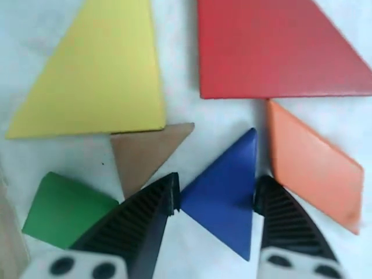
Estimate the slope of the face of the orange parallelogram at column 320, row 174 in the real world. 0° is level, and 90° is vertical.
5°
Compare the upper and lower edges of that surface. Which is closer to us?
Upper
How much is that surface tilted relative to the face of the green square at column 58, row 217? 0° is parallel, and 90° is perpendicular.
5°
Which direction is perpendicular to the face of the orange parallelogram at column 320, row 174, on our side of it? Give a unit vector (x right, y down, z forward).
x=-0.04, y=0.34, z=-0.94
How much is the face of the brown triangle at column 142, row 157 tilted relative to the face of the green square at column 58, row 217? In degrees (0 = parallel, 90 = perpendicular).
3°
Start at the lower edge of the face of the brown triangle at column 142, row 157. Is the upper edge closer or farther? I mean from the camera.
Closer
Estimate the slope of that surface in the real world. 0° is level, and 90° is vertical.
4°
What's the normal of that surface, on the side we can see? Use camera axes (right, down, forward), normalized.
x=0.00, y=0.44, z=-0.90
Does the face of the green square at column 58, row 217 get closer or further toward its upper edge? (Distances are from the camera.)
Closer
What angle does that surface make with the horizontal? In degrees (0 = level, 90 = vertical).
0°
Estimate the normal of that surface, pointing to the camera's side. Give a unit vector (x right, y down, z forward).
x=-0.06, y=0.42, z=-0.91
